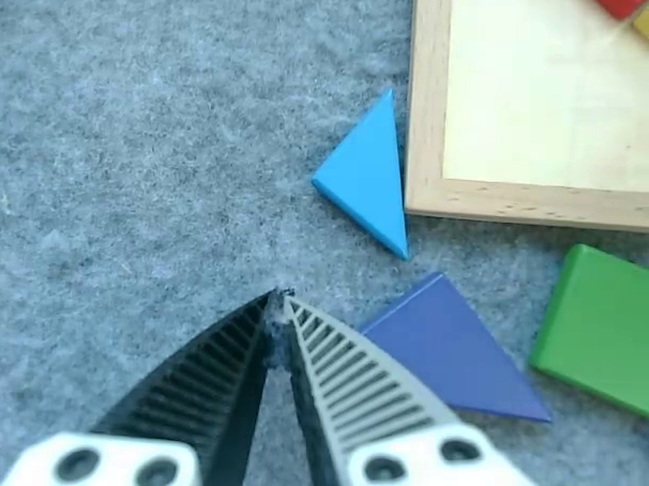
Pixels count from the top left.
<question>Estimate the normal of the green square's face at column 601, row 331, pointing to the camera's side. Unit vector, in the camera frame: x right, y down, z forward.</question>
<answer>[-0.09, -0.15, -0.98]</answer>
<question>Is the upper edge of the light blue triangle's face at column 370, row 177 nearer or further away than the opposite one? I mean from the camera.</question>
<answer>Further away</answer>
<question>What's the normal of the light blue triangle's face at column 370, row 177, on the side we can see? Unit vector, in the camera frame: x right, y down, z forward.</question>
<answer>[-0.05, -0.12, -0.99]</answer>
